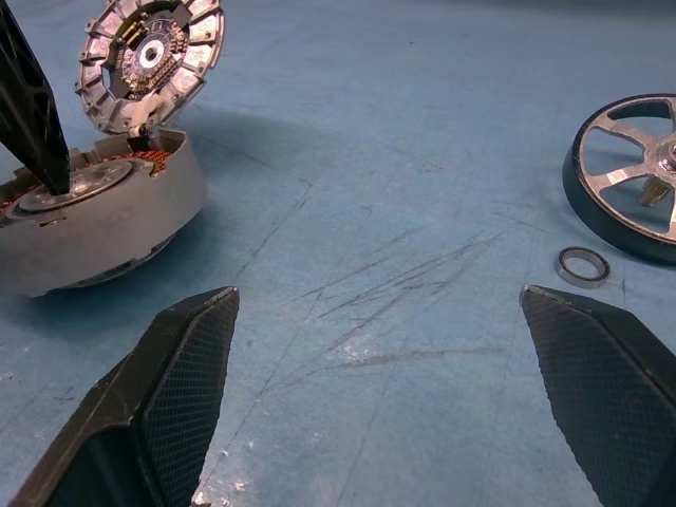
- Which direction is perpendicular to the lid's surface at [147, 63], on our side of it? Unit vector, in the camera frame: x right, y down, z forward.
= [-0.27, -0.17, -0.95]
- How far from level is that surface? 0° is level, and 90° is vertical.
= 35°
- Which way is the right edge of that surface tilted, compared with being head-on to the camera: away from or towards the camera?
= towards
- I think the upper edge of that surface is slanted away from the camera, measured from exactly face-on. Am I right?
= yes
